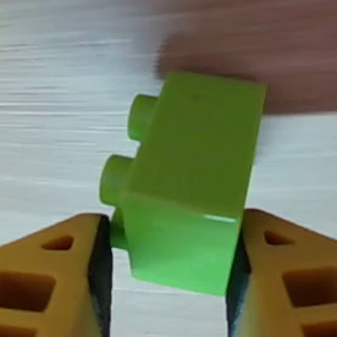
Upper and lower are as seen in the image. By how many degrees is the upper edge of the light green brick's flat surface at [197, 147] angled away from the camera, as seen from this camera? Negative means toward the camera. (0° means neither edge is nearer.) 39
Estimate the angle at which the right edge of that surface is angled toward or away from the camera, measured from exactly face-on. 5° away.
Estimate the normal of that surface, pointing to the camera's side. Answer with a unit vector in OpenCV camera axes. (0.03, -0.59, -0.81)
